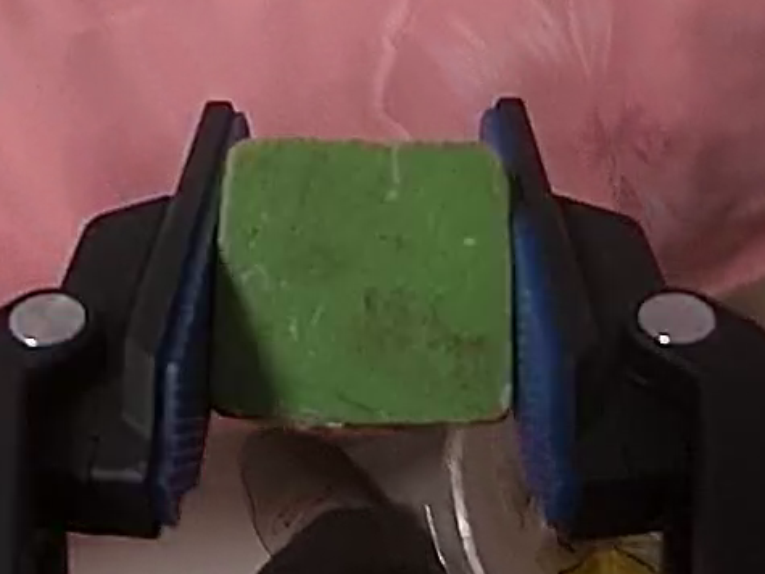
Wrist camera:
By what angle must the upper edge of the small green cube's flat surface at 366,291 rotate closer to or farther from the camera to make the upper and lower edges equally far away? Turn it closer to the camera by 6°.
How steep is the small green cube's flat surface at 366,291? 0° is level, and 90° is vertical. 6°.
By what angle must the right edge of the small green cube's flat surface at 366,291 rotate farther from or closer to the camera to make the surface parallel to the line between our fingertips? Turn it farther from the camera by 6°.
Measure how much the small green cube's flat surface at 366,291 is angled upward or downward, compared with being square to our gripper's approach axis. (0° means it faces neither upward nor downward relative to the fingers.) Upward by 45°.
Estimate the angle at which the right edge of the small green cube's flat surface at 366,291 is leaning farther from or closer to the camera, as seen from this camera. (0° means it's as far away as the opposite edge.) Closer to the camera by 6°.
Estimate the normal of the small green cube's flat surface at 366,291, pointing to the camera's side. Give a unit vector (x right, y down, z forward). [-0.08, -0.11, -0.99]
